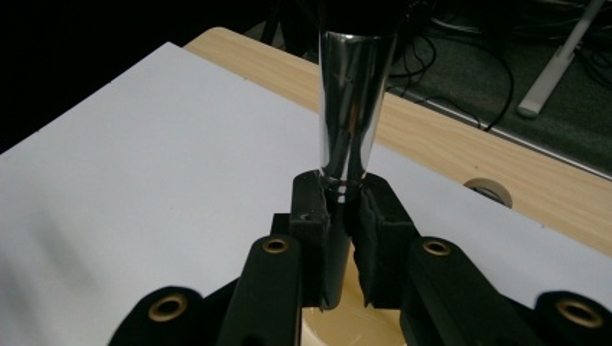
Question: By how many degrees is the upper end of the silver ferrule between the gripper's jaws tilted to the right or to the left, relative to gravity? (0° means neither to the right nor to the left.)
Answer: 9° right.

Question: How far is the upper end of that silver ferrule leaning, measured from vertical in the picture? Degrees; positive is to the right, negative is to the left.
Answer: 6

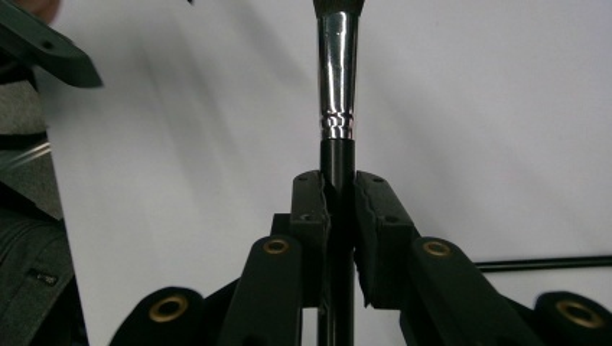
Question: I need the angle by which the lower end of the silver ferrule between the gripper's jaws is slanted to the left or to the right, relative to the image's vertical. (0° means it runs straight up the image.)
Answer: 0°.

